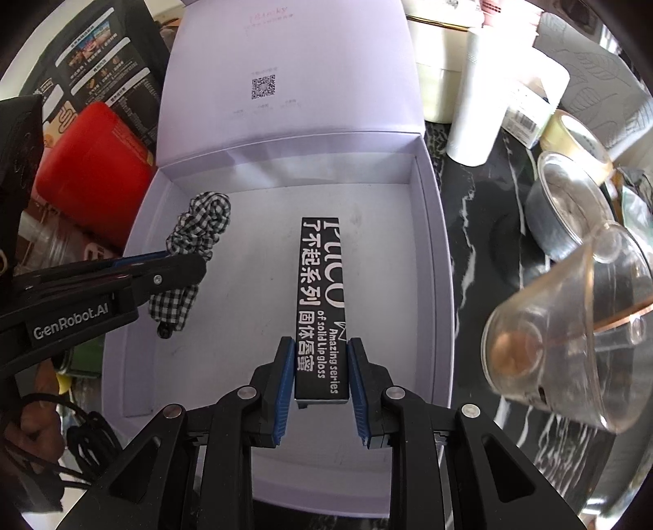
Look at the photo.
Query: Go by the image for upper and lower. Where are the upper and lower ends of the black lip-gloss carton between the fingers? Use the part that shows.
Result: (321,217) and (320,406)
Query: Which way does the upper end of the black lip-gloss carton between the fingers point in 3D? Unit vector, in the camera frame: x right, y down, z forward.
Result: (-0.01, -0.81, 0.59)
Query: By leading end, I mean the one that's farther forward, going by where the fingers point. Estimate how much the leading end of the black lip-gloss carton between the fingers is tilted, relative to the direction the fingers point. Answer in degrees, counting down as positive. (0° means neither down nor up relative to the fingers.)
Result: -42
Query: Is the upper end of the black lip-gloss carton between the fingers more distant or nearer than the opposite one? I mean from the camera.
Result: More distant
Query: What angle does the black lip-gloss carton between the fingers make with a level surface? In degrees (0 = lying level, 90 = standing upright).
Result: 15°
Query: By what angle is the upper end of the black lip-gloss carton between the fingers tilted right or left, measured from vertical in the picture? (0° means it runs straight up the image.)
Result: 0°
